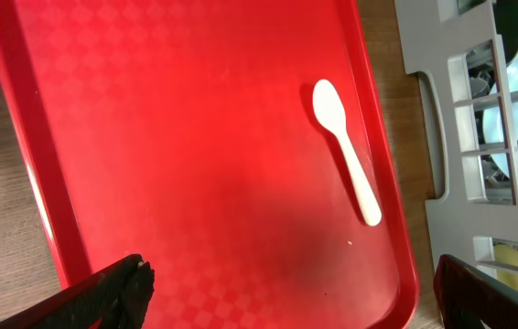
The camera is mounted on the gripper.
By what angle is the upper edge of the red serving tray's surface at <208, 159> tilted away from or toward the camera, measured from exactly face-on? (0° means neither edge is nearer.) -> away by 4°
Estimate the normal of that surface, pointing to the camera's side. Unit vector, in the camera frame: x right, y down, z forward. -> x=0.29, y=-0.05, z=-0.96
